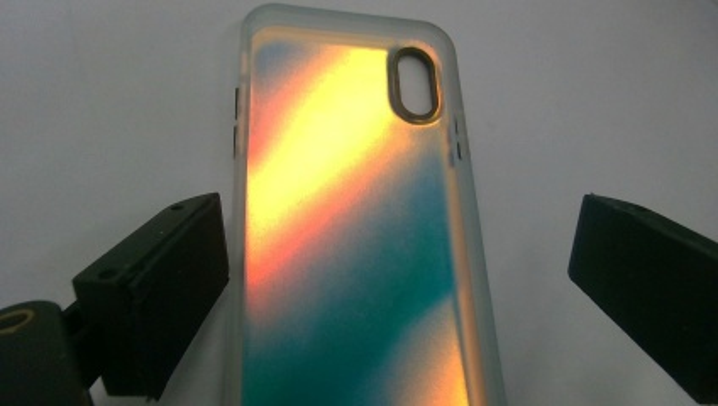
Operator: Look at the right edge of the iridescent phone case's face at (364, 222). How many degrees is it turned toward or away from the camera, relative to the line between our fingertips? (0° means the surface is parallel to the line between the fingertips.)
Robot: 13 deg away
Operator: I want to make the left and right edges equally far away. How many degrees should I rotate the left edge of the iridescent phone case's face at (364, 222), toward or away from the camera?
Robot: turn it 14 deg away from the camera
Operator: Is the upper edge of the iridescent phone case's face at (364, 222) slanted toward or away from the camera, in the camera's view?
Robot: away
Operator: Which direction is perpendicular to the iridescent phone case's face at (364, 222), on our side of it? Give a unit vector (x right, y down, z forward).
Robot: x=0.23, y=-0.29, z=-0.93
